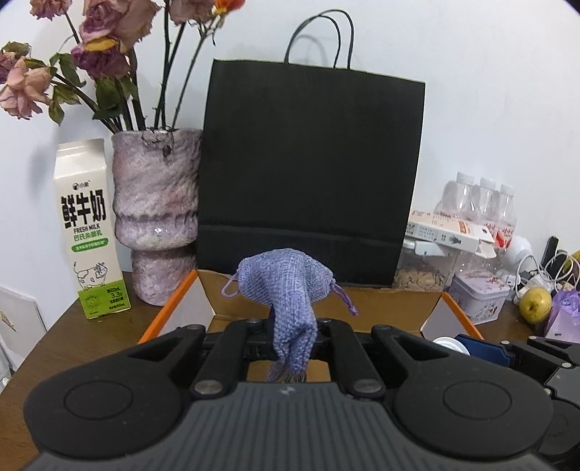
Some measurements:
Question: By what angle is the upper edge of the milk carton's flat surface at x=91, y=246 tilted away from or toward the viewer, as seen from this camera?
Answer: toward the viewer by 20 degrees

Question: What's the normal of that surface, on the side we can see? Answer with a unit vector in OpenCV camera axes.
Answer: x=0.64, y=0.30, z=-0.70

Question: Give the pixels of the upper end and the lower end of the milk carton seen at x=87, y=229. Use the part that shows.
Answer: x=78, y=141 and x=110, y=315

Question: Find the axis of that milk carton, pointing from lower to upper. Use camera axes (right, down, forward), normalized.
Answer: x=0.03, y=-0.94, z=-0.34

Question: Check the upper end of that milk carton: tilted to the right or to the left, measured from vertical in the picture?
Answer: to the left

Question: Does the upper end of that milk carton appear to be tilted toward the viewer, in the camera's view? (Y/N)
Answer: Y

